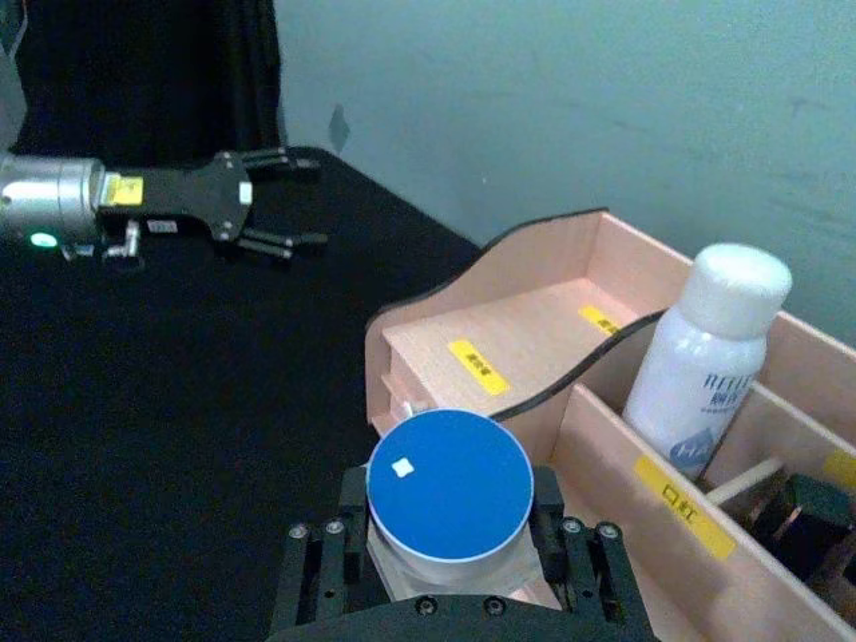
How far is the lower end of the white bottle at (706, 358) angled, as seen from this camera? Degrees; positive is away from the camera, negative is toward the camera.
28

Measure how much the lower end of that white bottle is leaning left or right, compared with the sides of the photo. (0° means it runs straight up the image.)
24 degrees left

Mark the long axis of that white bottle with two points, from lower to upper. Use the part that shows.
(658, 463) and (756, 248)

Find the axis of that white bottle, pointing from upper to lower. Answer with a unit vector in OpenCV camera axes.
[-0.10, 0.85, 0.51]

